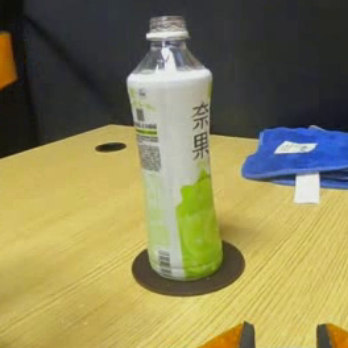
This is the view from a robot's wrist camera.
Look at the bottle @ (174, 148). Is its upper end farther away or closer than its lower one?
Closer
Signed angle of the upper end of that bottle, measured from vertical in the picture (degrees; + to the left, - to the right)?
6
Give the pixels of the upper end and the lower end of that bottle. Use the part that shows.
(166, 16) and (191, 279)
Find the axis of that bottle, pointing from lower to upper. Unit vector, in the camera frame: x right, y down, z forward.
(-0.09, -0.95, -0.29)
